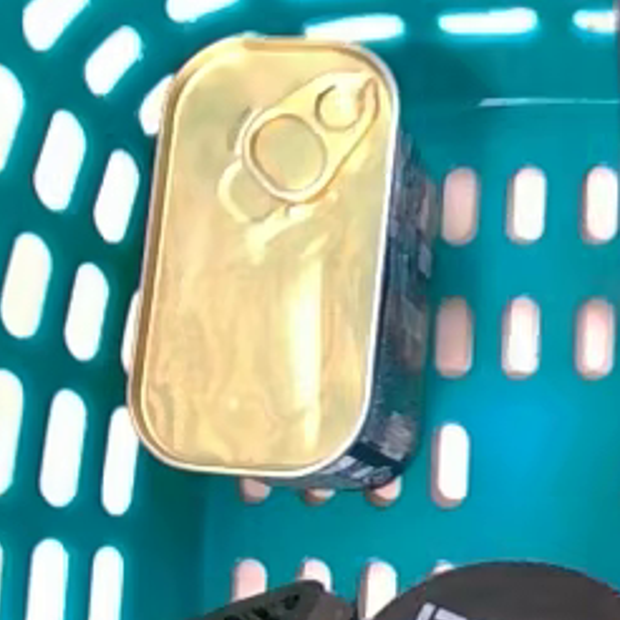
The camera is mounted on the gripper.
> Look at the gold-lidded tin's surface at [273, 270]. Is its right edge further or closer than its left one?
closer
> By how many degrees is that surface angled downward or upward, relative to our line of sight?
22° upward
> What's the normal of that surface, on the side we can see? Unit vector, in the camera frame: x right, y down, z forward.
[-0.34, -0.32, -0.89]
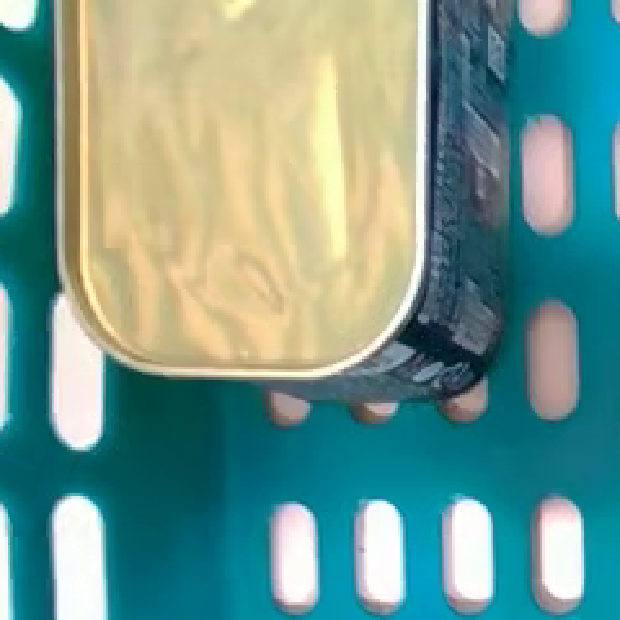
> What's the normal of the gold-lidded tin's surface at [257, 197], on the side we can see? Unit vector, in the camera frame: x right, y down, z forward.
[-0.43, -0.22, -0.88]
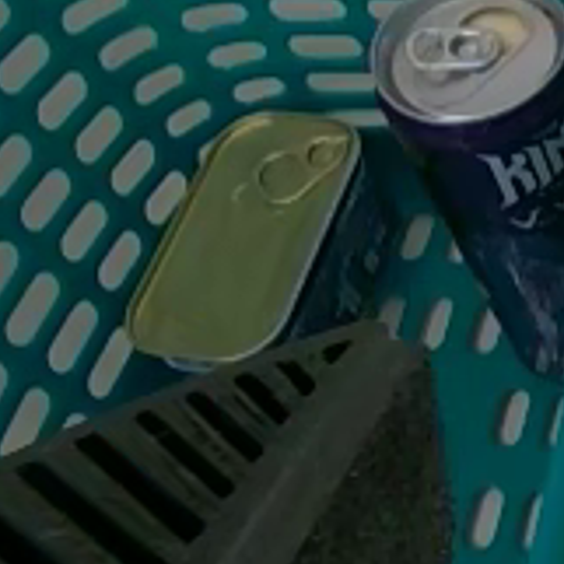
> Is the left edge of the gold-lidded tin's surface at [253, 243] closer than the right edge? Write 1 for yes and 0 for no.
0
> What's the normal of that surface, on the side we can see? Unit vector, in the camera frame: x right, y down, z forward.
[-0.42, -0.53, -0.74]
